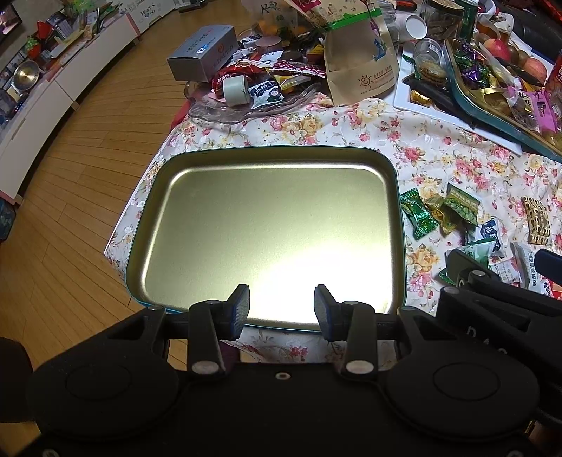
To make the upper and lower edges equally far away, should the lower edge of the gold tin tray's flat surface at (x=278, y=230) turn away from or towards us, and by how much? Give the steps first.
Normal (right, down, forward): [-0.15, -0.39, -0.91]
Result: turn it away from us by 23 degrees
